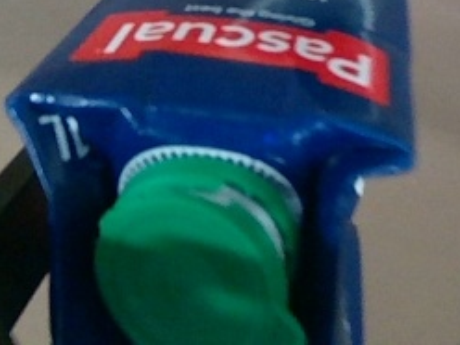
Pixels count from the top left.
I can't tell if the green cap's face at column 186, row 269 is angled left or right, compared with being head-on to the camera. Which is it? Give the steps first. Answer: Normal (right, down, forward): (-0.27, 0.52, -0.81)
Result: left
